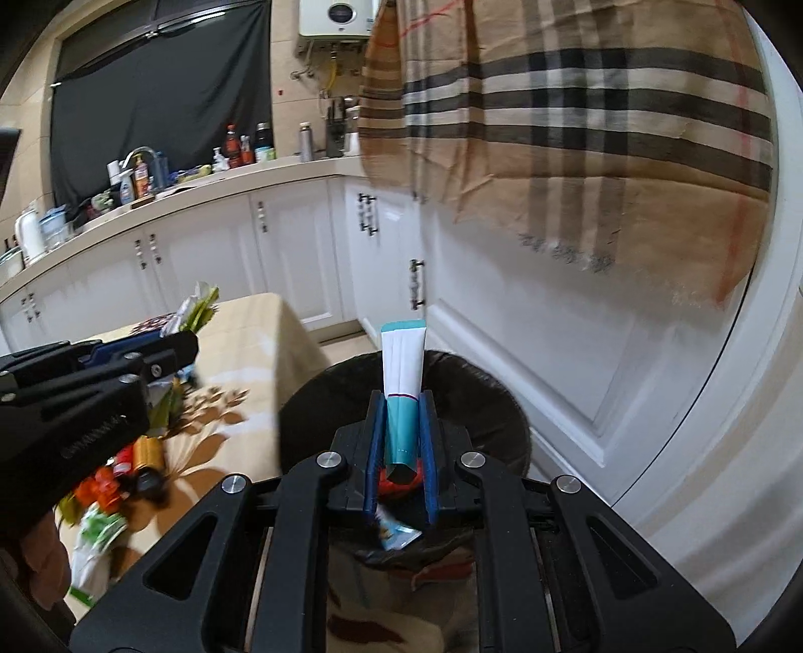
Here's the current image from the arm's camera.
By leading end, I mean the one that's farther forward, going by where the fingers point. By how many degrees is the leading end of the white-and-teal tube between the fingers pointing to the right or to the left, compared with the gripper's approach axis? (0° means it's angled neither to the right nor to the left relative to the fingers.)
0 deg
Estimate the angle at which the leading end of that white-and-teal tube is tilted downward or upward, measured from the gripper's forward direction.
upward by 21 deg
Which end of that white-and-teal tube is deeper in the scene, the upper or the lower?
the upper end
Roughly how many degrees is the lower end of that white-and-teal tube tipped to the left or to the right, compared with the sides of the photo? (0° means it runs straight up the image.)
0 deg
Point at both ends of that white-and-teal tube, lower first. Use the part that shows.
[402, 484] and [403, 319]
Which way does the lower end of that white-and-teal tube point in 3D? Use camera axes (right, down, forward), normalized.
[-0.01, 0.60, -0.80]
